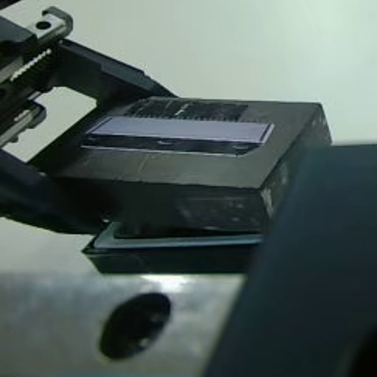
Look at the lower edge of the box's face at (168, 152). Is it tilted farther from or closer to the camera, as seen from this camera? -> closer to the camera
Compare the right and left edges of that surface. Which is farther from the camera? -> the left edge
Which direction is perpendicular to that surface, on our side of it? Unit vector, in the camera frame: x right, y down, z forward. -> x=-0.41, y=-0.67, z=-0.62
